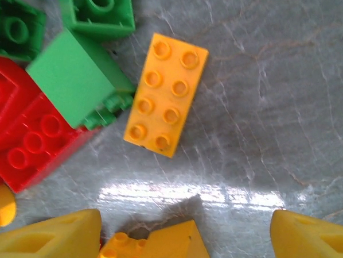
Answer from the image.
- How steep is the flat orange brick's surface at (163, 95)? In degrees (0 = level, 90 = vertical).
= 0 degrees
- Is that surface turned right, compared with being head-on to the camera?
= No
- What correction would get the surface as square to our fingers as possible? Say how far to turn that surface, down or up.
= Turn it down by 17 degrees
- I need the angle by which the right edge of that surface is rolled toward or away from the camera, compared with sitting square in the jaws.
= Toward by 8 degrees
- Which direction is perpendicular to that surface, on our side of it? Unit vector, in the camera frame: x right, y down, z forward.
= [-0.21, 0.13, -0.97]
